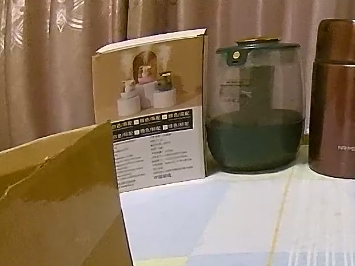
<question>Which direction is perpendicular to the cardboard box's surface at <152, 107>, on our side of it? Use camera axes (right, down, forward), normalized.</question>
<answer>x=-0.07, y=0.21, z=-0.97</answer>
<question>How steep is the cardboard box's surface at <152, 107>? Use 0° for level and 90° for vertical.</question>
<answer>90°</answer>
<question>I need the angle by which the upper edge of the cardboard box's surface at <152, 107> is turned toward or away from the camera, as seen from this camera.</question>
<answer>9° toward the camera</answer>
